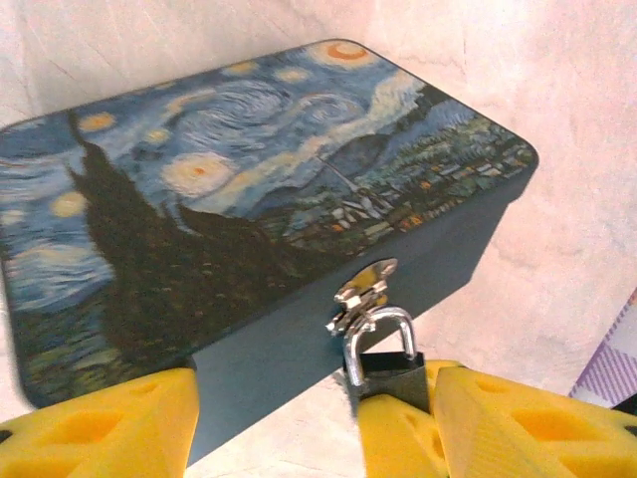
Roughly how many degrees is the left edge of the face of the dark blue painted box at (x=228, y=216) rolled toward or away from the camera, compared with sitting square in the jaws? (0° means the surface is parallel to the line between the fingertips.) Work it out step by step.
Normal (right, down, forward): (0.03, -0.65, -0.76)
Line between the fingertips: (1.00, -0.01, 0.01)
Result: toward the camera by 1°
